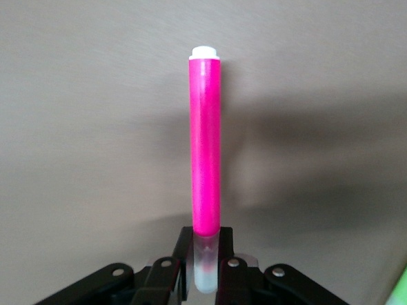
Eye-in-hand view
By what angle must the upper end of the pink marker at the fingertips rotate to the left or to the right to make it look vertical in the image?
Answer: Turn it 1° right.
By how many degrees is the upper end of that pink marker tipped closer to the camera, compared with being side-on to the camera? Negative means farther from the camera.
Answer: 11
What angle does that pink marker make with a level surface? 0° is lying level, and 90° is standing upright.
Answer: 4°.
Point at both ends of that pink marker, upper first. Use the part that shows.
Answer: (203, 46) and (206, 236)
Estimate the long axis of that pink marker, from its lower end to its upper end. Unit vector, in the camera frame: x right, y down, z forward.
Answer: x=-0.02, y=-0.98, z=-0.21
